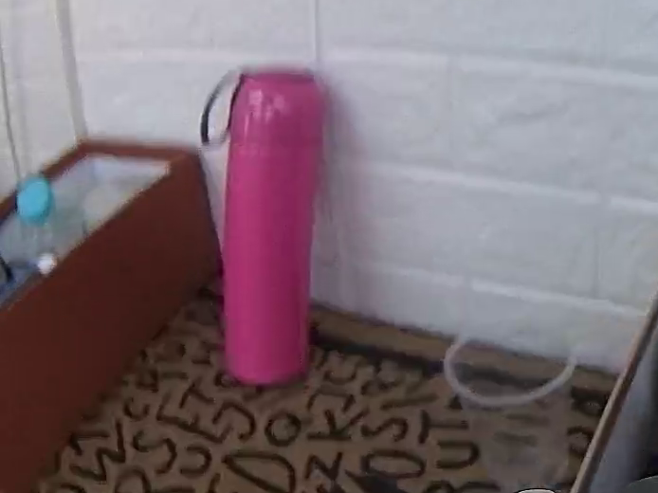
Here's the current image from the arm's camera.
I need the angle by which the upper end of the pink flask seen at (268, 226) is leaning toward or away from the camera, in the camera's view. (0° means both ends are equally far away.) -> Toward the camera by 15 degrees.
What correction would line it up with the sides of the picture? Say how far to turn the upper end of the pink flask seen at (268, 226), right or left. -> Turn it left by 4 degrees.
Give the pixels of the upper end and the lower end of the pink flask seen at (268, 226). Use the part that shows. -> (287, 69) and (266, 384)
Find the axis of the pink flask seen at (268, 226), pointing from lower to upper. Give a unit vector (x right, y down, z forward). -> x=0.08, y=-0.96, z=-0.27
